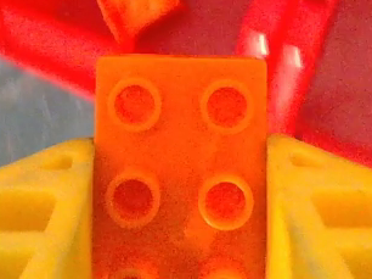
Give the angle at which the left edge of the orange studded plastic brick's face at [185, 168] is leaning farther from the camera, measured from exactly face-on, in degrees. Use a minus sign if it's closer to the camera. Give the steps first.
Normal (right, down, forward): (0.00, 0.16, -0.99)
Result: 0
